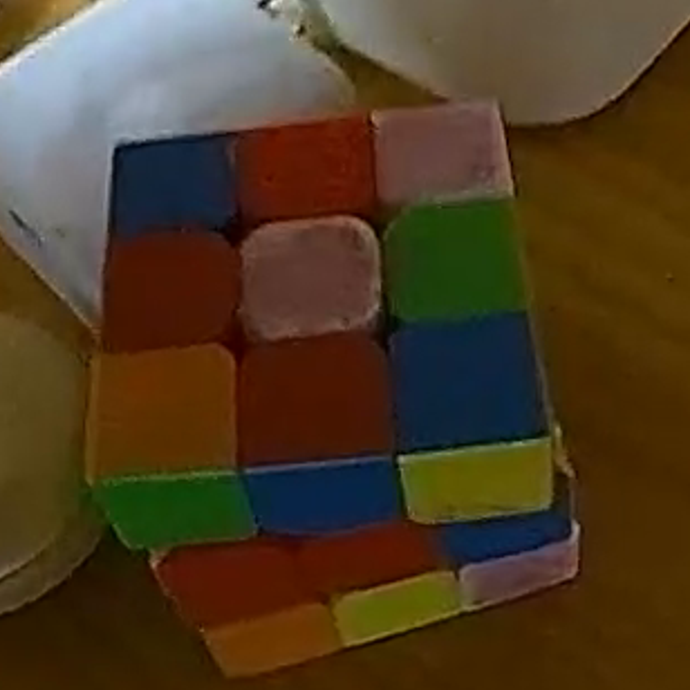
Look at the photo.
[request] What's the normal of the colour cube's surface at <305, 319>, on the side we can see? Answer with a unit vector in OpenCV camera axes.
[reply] [-0.11, -0.55, -0.83]
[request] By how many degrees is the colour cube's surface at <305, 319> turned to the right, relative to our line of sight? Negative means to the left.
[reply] -9
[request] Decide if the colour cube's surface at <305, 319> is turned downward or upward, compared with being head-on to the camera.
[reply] upward
